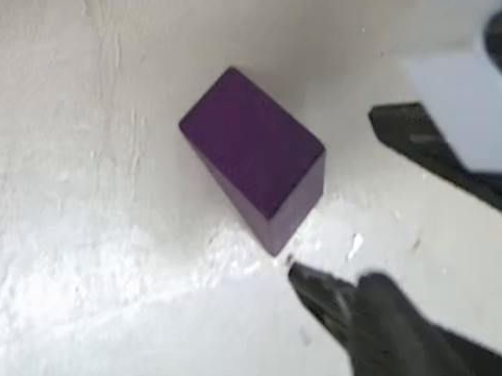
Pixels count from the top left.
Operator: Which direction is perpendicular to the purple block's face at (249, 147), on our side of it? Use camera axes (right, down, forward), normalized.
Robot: x=-0.11, y=-0.31, z=-0.94
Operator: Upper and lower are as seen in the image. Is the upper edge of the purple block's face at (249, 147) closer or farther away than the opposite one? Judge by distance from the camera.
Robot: farther away
